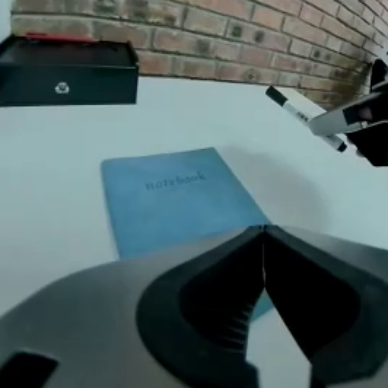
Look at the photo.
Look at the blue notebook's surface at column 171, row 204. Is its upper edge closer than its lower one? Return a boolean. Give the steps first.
Normal (right, down, forward): (0.13, -0.64, -0.76)
Result: False
